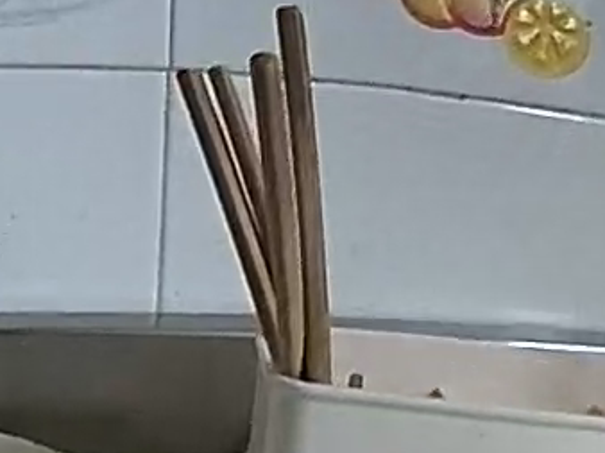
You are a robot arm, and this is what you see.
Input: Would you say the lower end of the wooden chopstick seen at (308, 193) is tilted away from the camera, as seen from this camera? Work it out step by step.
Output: Ends: lower (320, 382); upper (289, 5)
Axis, upper to lower (right, down, forward): (0.06, 0.98, 0.20)
Result: Yes.
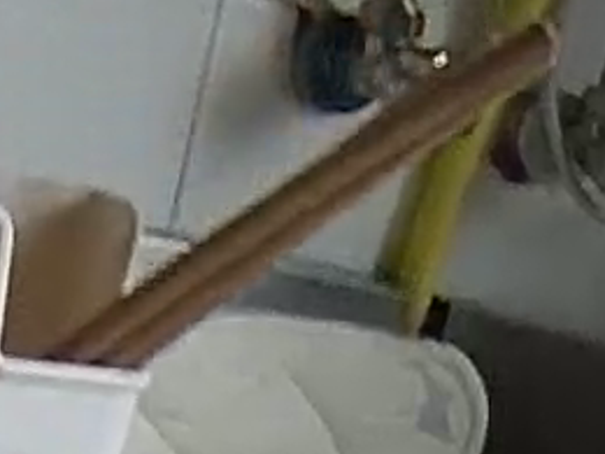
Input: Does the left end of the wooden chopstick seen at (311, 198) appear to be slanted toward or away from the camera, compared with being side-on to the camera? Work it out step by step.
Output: Ends: left (73, 377); right (551, 32)
Axis, right to left (right, down, forward): (-0.77, 0.60, 0.22)
Result: Away from the camera.
